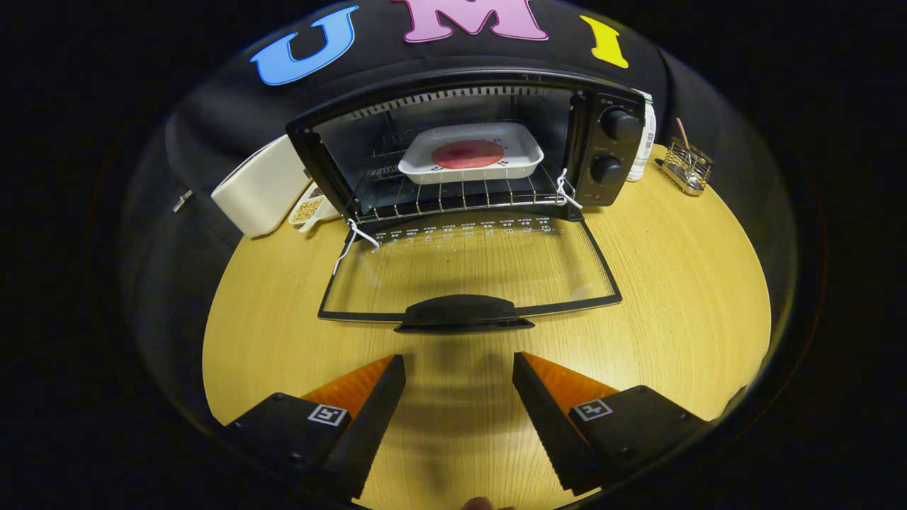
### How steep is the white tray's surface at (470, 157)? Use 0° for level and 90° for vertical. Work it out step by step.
Normal (right, down, forward): x=-0.16, y=-0.52, z=-0.84
Up: x=-0.15, y=-0.53, z=-0.84
Result: 0 degrees

